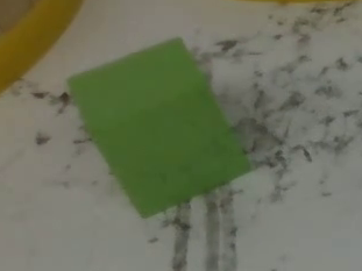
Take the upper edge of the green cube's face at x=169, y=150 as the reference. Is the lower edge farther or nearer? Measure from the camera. farther
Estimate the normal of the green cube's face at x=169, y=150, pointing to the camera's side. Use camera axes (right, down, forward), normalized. x=0.12, y=0.41, z=-0.91
